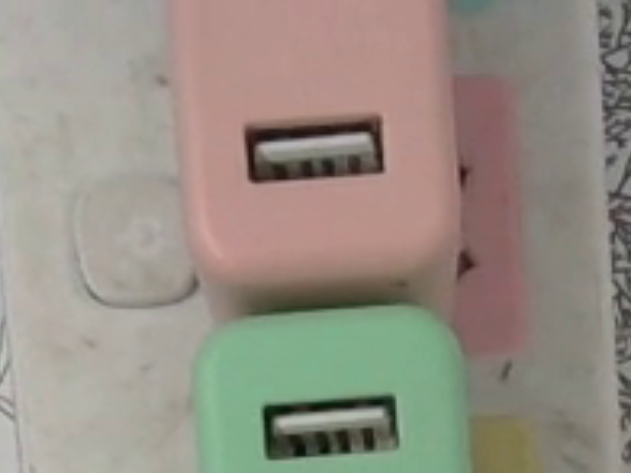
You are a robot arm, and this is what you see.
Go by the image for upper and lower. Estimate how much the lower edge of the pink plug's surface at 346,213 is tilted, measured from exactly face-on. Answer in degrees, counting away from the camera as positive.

-19

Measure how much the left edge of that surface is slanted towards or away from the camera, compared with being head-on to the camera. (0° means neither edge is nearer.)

Away by 3 degrees.

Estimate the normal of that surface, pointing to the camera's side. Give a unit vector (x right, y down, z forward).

(-0.08, -0.31, -0.95)

